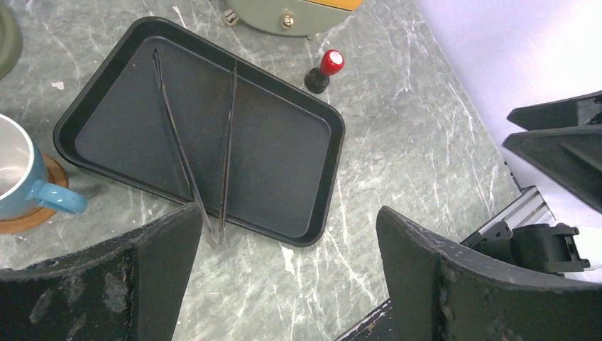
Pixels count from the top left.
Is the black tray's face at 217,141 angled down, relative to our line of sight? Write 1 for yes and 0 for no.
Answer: 0
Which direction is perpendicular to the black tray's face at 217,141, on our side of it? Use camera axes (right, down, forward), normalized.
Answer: [0.42, -0.32, -0.85]
